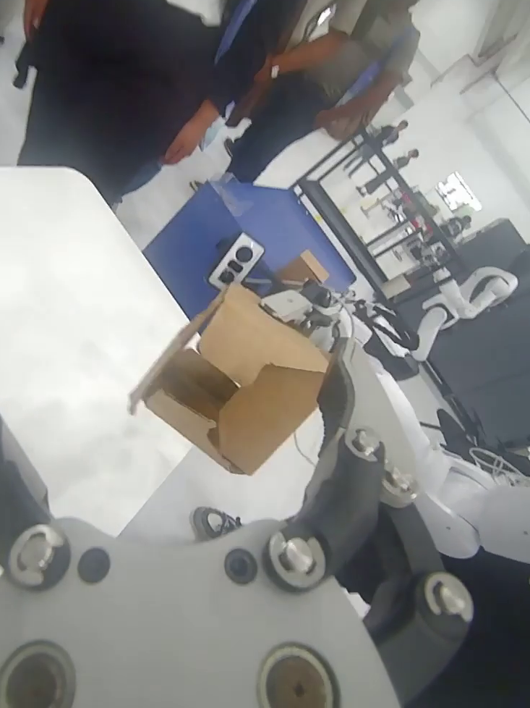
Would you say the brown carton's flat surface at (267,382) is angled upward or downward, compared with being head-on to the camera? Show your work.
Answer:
Normal (right, down, forward): (-0.02, 0.32, -0.95)
Result: Down
